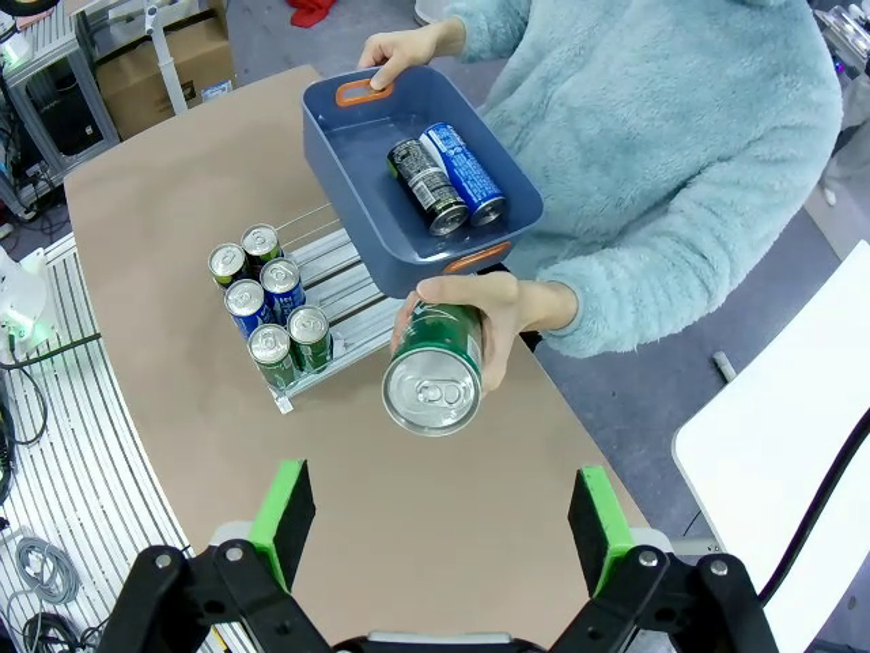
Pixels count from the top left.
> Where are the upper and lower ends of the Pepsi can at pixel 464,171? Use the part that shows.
431,126 and 497,217
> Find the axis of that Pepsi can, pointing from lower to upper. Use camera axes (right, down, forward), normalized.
x=-0.51, y=-0.84, z=0.20
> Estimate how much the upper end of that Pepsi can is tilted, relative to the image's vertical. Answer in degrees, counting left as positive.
36
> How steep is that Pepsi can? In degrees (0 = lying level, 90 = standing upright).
3 degrees
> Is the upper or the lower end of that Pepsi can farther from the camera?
the upper end
